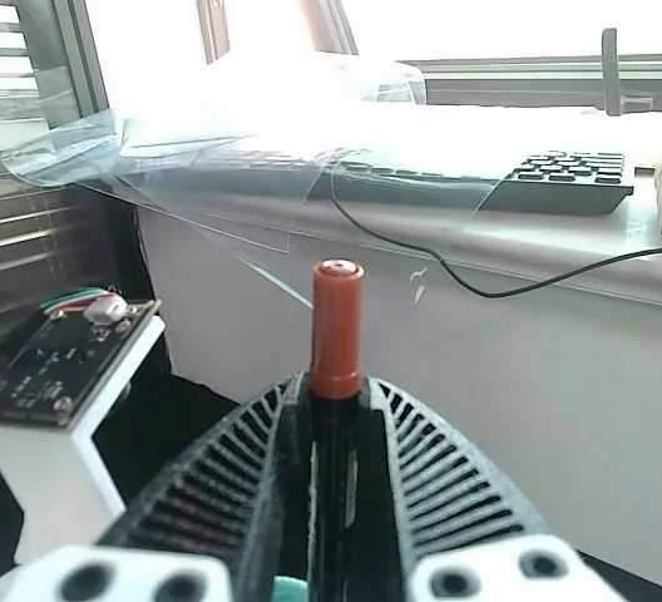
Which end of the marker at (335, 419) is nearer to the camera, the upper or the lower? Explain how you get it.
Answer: Ends: upper (339, 260); lower (330, 601)
Axis, lower to upper (right, down, forward): [0.02, -0.96, -0.26]
Result: The upper end.
